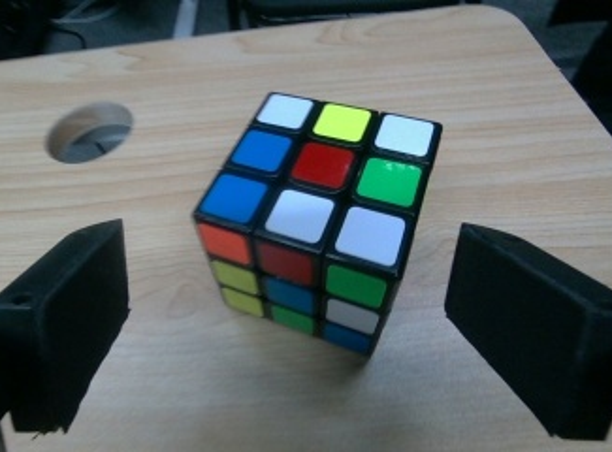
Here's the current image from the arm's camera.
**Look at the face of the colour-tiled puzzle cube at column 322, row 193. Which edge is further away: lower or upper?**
the upper edge

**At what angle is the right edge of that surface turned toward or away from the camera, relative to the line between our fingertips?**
toward the camera by 8 degrees

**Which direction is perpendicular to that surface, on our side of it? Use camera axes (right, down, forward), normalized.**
[0.00, -0.57, -0.82]

